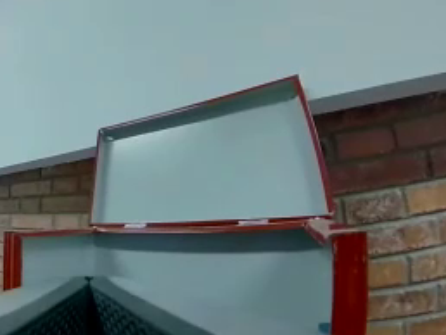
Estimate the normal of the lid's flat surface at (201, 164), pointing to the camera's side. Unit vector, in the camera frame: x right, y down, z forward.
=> [-0.28, -0.27, -0.92]
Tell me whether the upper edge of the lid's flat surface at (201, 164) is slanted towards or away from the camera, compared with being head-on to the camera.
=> away from the camera
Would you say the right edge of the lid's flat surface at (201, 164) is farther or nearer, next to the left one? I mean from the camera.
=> nearer
